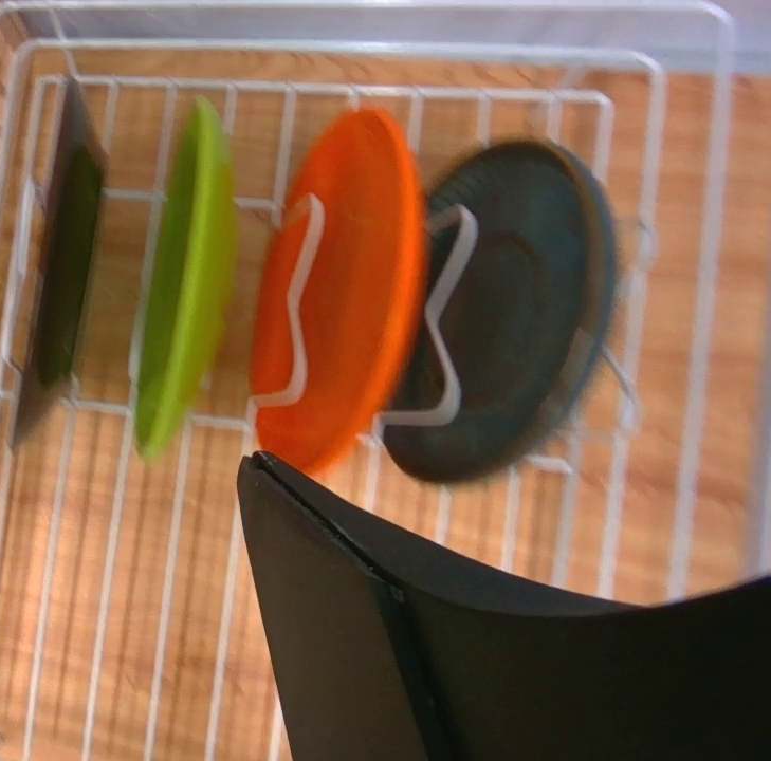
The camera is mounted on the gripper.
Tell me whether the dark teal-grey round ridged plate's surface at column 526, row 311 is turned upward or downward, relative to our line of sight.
up
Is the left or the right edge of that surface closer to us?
right
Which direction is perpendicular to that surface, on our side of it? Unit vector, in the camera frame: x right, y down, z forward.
[-0.84, -0.16, -0.51]
